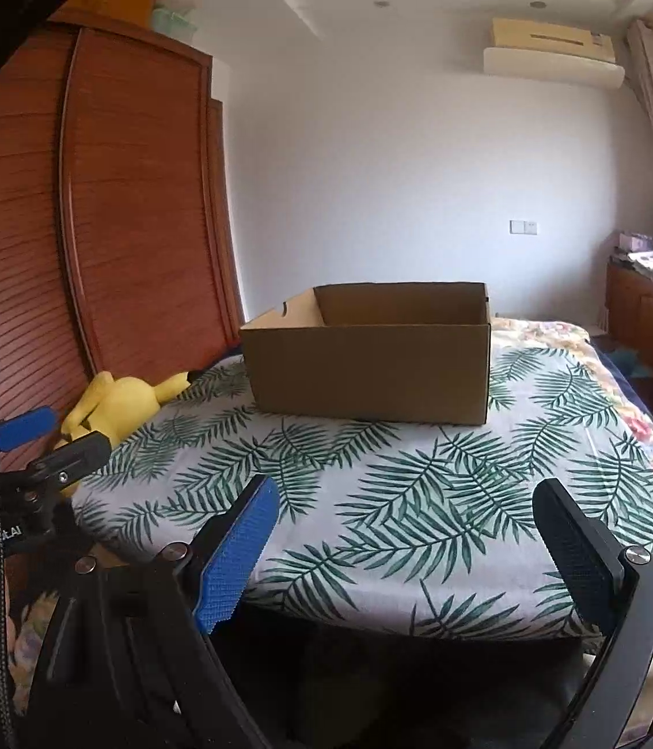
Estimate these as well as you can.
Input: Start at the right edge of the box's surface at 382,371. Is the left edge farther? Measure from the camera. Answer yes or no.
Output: Yes
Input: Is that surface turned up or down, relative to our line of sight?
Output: Down
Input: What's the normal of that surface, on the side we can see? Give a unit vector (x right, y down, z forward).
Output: [-0.36, 0.47, -0.81]
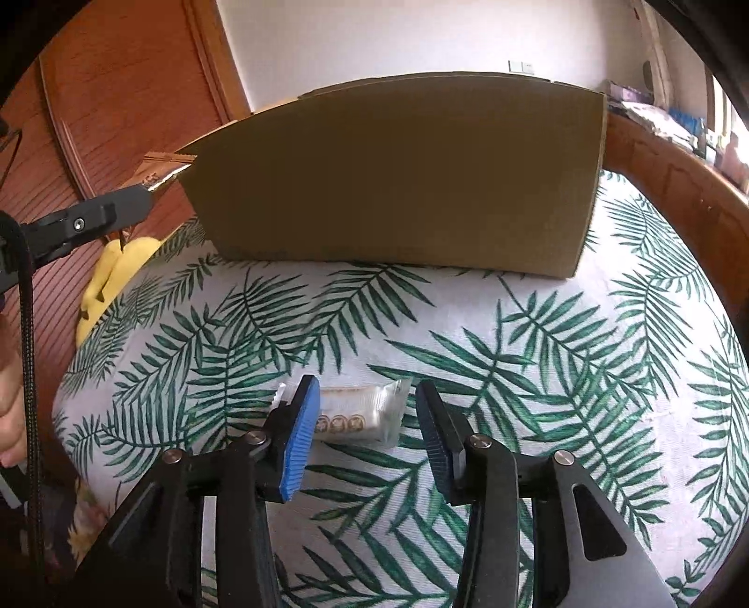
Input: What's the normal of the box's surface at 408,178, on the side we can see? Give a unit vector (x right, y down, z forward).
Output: [-0.27, 0.75, -0.60]
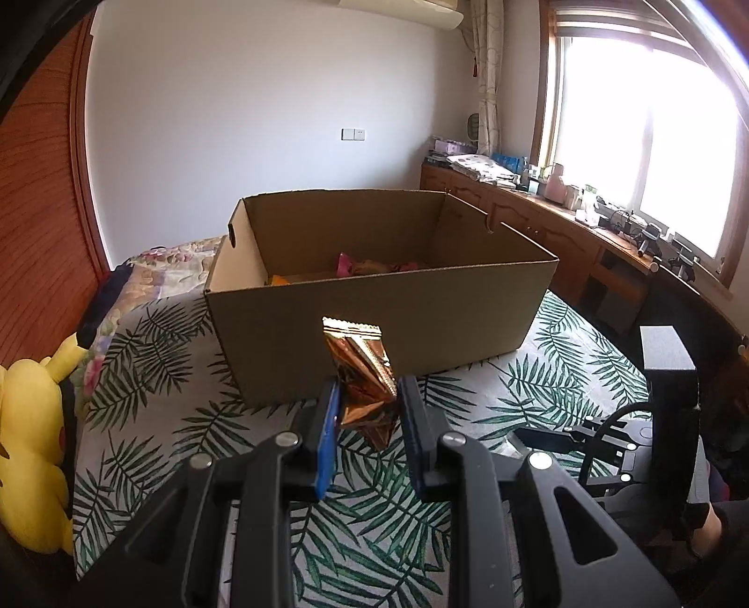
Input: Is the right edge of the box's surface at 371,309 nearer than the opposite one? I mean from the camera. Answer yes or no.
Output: No
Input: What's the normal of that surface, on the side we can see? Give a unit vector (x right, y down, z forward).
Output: [0.31, 0.60, -0.74]
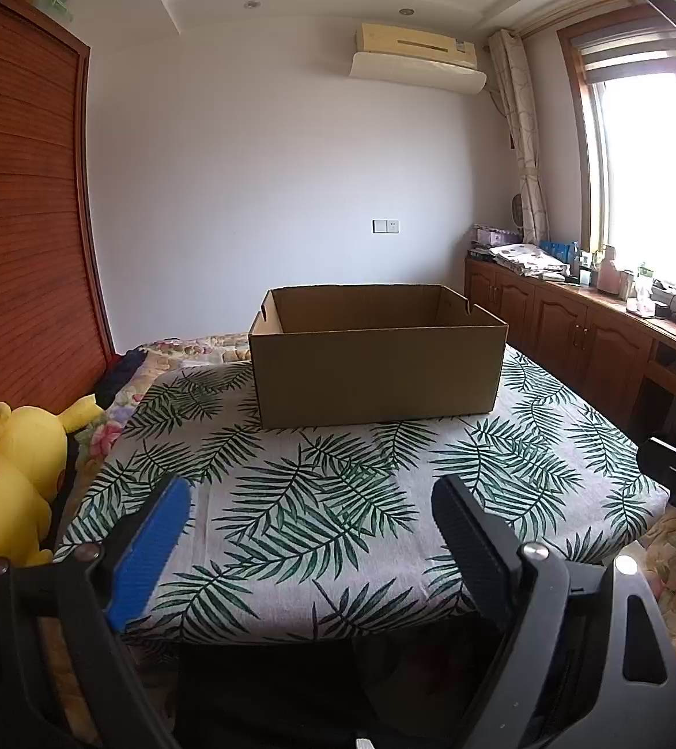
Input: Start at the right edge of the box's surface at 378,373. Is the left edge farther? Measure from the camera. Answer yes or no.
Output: No
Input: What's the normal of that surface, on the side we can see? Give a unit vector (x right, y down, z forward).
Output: [0.10, 0.47, -0.88]
